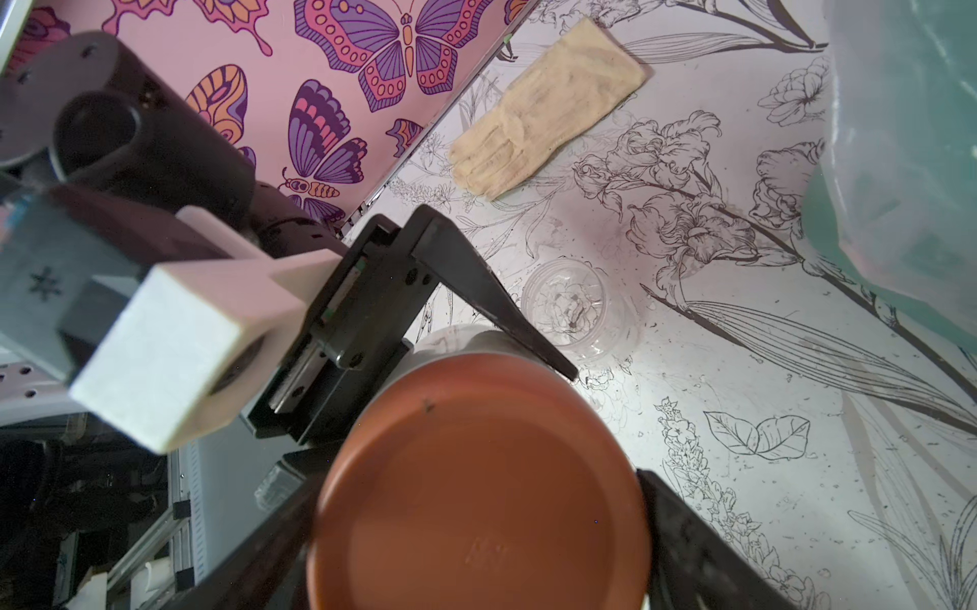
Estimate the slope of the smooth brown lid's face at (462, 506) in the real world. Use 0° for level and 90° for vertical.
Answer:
37°
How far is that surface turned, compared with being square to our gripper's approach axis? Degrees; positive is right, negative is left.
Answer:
3
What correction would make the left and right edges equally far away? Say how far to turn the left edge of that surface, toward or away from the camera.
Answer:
0°
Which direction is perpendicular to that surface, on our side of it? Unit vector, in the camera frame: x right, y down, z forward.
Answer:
[0.07, 0.06, -1.00]
